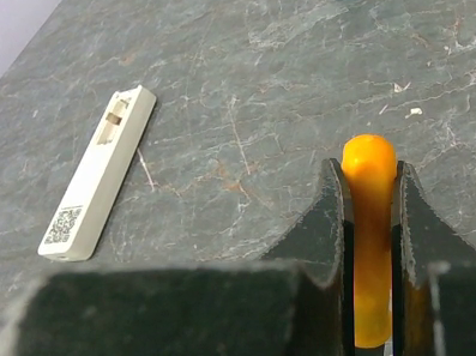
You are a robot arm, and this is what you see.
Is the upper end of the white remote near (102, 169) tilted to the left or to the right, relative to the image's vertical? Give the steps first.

Ends: upper (138, 85); lower (61, 261)
Result: right

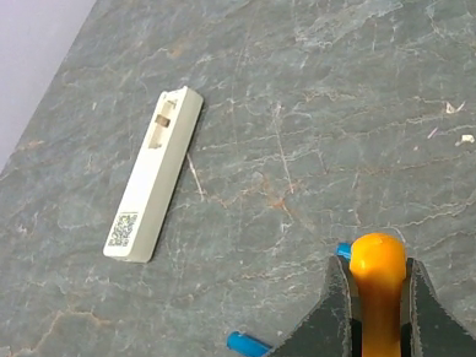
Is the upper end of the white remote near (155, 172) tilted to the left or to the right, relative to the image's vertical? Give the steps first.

Ends: upper (184, 86); lower (125, 261)
Result: right

